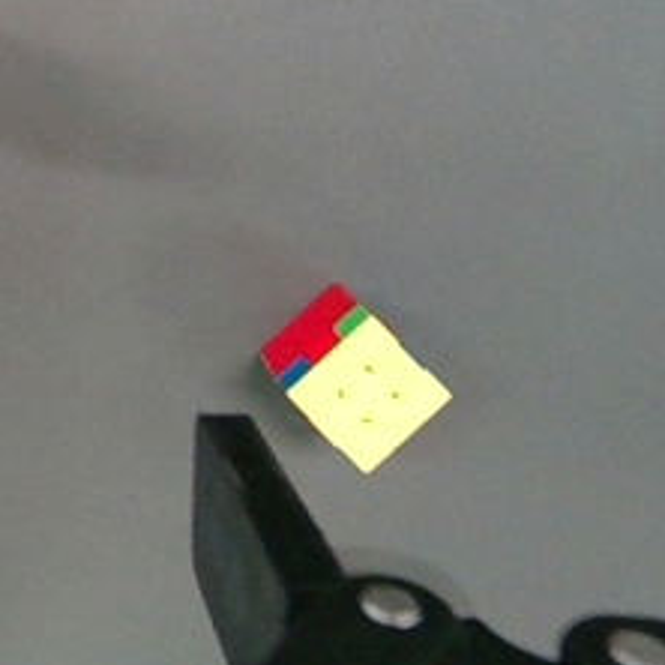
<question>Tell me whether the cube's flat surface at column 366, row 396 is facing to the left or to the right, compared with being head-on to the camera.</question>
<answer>Right</answer>
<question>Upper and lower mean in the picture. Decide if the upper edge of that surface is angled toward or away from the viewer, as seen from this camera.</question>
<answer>Toward</answer>
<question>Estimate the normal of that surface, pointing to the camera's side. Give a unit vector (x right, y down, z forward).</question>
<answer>x=0.21, y=0.29, z=-0.94</answer>
